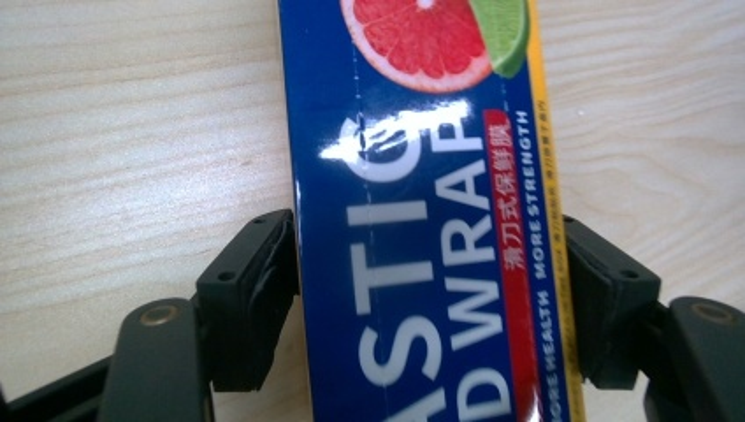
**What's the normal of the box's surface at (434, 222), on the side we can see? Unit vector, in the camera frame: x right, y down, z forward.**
(0.12, -0.09, -0.99)

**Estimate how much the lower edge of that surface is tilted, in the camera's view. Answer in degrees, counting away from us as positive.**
-4

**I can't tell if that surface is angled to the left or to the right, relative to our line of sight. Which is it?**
to the right

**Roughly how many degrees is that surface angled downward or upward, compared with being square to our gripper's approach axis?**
upward by 23 degrees

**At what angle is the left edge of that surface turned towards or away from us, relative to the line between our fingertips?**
towards us by 7 degrees

